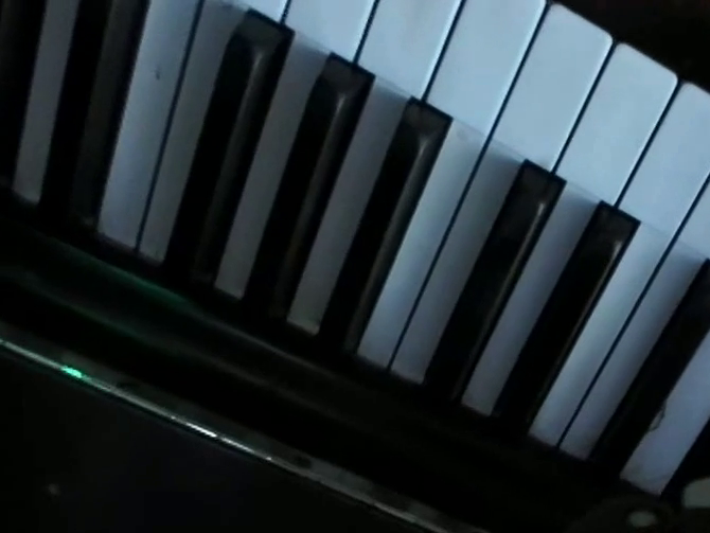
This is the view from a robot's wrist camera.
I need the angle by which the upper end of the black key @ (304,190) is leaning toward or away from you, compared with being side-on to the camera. 21° toward.
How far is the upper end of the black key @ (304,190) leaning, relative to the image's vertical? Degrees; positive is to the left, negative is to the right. -19
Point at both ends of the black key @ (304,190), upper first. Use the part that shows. (349,62) and (261,314)
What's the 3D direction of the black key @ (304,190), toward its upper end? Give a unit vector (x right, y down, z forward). (0.33, -0.85, -0.41)
